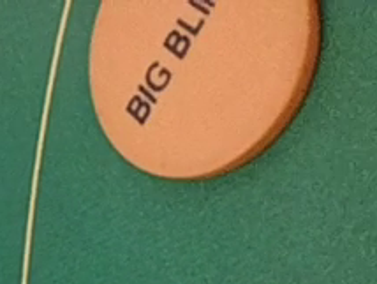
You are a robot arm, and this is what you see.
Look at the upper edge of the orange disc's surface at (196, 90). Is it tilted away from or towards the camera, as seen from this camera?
Away
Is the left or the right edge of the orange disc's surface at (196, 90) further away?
Left
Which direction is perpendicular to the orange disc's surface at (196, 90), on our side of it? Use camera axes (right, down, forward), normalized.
[-0.63, -0.18, -0.75]
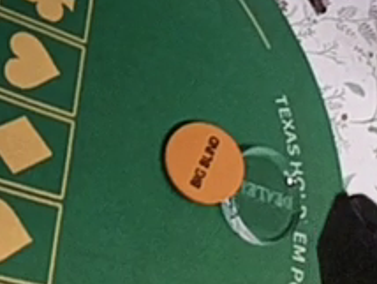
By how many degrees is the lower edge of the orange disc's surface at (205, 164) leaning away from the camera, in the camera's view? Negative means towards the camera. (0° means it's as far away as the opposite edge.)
-20
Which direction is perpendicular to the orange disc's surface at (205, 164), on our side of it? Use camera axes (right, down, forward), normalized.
[0.57, -0.30, -0.77]
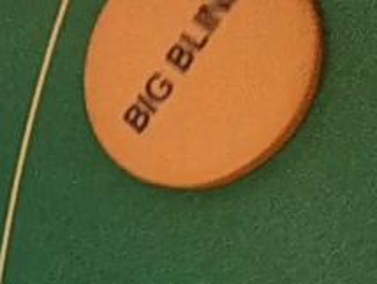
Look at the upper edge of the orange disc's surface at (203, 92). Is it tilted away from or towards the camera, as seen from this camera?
Away
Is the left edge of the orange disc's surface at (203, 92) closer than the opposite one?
Nope
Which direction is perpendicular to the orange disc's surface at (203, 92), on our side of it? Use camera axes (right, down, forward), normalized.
[-0.52, -0.30, -0.80]
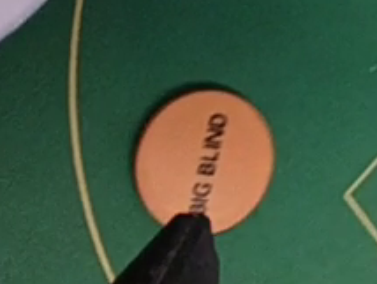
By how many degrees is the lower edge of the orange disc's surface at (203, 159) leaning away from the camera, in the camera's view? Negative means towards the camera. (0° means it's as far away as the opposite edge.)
16
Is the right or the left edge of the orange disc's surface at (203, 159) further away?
Right
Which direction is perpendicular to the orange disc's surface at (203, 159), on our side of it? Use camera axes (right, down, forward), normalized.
[0.40, 0.23, -0.89]
